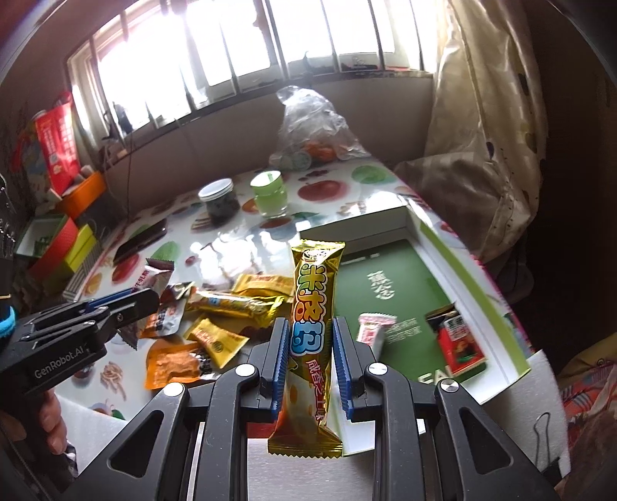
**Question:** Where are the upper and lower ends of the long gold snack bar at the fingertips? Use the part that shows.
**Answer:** (319,241) and (300,456)

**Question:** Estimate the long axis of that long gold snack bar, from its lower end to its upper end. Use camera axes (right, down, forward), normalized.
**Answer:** [0.08, -0.79, 0.61]

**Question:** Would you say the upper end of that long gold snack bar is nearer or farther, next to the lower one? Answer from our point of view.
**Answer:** farther

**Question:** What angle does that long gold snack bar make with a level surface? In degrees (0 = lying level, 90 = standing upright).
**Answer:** 11°

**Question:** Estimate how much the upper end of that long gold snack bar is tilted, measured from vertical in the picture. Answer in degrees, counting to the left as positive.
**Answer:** -5

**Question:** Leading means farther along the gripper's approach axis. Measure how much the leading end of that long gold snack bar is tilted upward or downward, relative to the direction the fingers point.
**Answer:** upward by 40°

